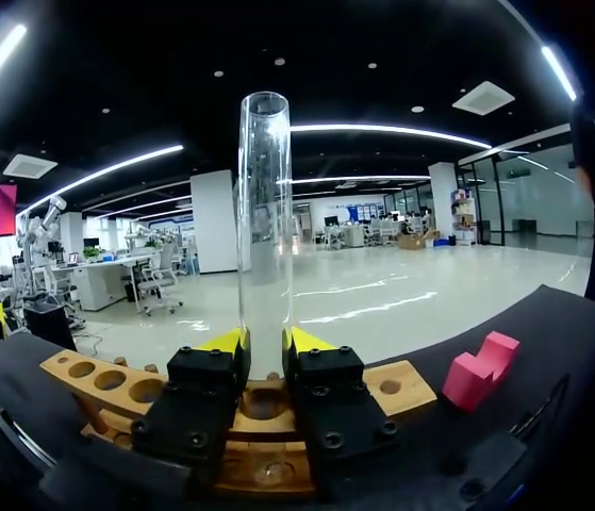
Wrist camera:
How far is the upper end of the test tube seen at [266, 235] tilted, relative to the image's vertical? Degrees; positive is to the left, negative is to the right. 0
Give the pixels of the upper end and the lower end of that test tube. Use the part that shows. [266, 92] and [268, 379]
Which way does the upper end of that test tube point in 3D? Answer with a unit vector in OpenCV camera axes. [-0.01, -1.00, -0.03]
